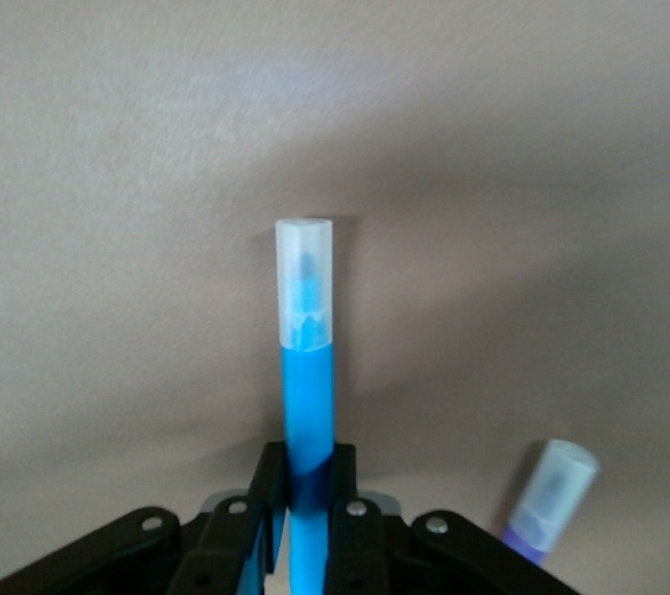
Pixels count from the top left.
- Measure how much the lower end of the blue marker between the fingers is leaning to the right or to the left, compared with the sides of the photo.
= right by 1°
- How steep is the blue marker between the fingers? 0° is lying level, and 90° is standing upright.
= 3°
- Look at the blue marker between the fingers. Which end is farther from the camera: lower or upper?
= lower
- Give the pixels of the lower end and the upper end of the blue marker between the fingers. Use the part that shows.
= (309, 594) and (305, 219)
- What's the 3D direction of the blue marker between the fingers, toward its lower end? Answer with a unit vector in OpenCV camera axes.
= [0.00, 0.98, 0.22]
